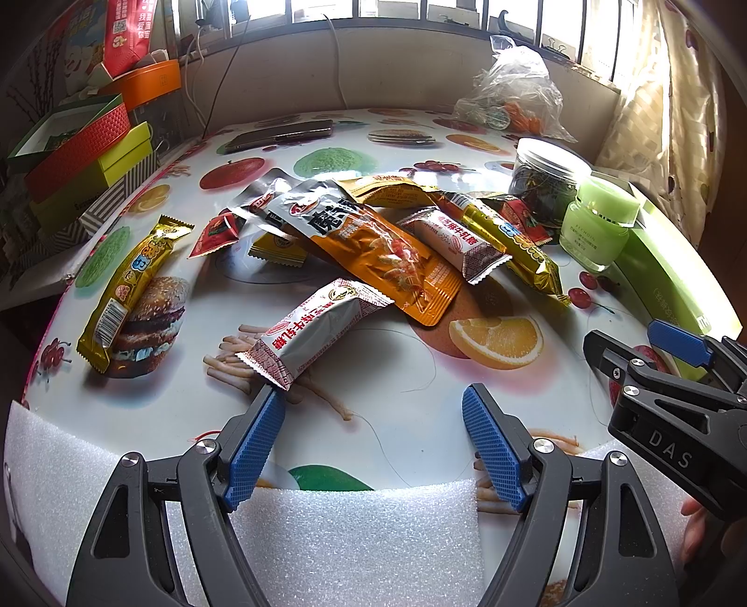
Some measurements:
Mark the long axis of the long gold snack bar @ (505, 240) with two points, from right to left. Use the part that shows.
(570, 300) and (435, 187)
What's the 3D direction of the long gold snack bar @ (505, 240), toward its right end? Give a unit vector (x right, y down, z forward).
x=0.49, y=0.68, z=-0.55
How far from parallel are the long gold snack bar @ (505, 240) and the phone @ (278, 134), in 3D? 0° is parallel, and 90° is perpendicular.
65 degrees
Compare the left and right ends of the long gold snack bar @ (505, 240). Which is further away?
left
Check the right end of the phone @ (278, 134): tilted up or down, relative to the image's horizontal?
up
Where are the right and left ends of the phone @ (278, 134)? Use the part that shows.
(333, 128) and (224, 146)
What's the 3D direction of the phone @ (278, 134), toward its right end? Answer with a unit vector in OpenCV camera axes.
x=1.00, y=-0.06, z=0.04
